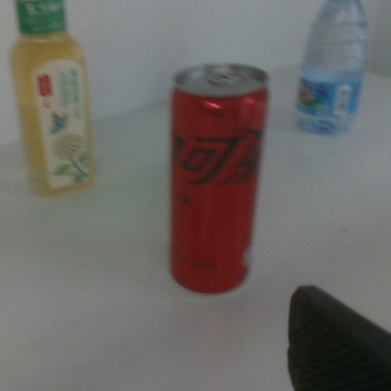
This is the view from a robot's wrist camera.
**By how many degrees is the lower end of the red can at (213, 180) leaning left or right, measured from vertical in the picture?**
Left by 3 deg

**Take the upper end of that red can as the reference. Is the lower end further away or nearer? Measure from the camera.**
Further away

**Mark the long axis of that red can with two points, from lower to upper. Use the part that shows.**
(206, 293) and (220, 64)

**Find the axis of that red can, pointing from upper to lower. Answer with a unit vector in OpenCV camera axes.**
(-0.03, 0.82, 0.57)

